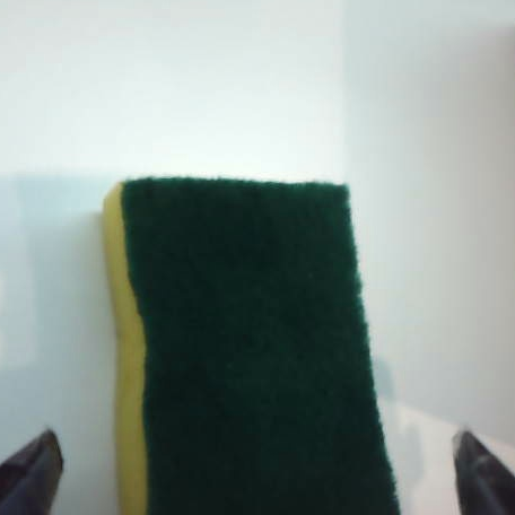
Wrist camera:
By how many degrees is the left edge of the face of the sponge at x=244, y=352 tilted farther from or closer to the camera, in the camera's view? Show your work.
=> Normal (right, down, forward): (0.45, -0.18, -0.88)
Result: Closer by 25 degrees.
